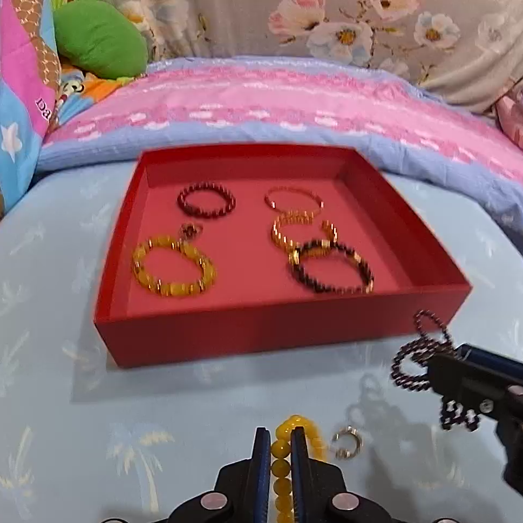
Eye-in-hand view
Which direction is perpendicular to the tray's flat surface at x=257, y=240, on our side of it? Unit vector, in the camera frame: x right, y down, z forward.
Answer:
[0.06, -0.75, -0.65]
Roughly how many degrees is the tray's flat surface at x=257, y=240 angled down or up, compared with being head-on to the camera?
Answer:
53° up
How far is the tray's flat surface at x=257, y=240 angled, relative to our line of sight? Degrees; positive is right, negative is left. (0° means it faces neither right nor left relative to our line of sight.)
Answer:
5
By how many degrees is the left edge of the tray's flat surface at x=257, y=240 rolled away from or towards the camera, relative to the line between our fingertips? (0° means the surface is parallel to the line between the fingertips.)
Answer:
5° towards
